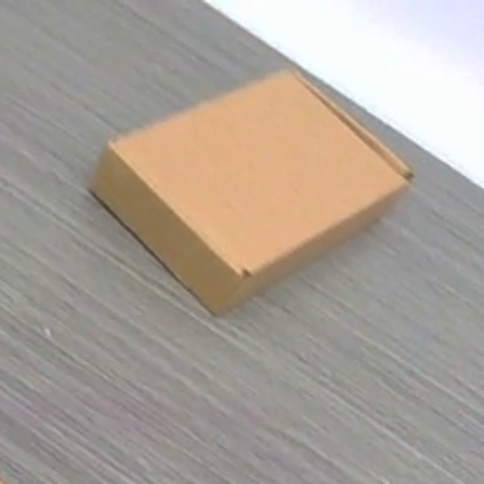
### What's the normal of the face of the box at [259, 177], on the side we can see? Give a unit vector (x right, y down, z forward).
(0.39, -0.69, -0.61)

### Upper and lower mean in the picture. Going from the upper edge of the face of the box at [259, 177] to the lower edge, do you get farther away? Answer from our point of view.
no

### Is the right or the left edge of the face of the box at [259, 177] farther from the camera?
right

